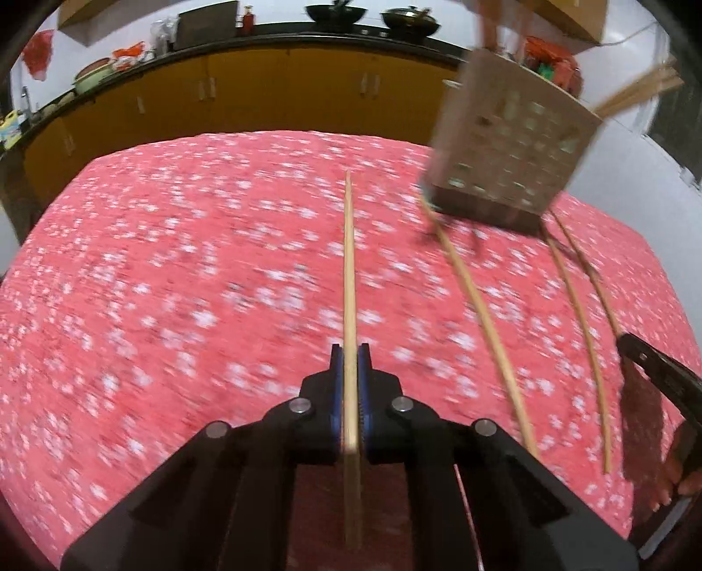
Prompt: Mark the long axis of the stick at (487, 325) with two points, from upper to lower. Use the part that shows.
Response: (419, 197) and (534, 459)

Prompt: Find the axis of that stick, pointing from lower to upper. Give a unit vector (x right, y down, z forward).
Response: x=-0.18, y=-0.79, z=0.58

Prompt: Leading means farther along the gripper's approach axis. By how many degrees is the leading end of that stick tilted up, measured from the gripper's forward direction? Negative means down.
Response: 38

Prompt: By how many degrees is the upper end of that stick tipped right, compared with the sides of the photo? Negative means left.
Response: -24

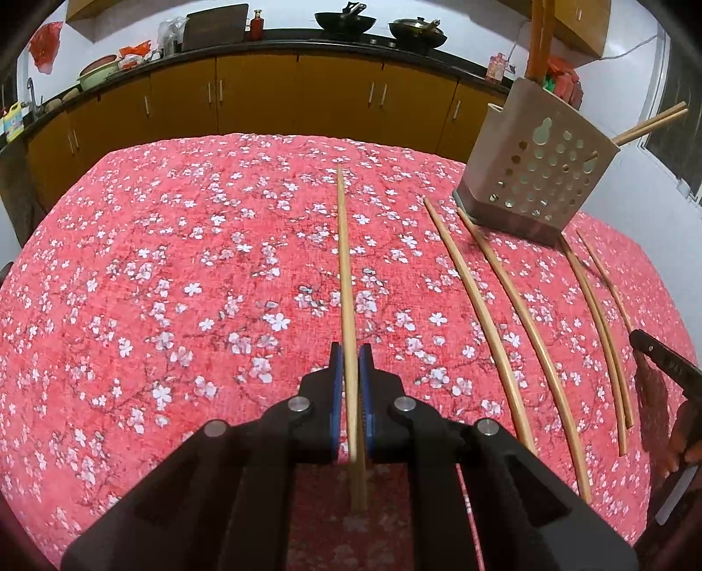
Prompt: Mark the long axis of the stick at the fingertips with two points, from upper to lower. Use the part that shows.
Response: (340, 166) and (359, 511)

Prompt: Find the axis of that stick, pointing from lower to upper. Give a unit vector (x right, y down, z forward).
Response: x=-0.05, y=-0.74, z=0.67

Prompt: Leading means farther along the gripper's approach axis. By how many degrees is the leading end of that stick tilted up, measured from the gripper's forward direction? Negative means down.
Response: 32

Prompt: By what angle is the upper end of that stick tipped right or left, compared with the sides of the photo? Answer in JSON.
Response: {"direction": "left", "degrees": 3}

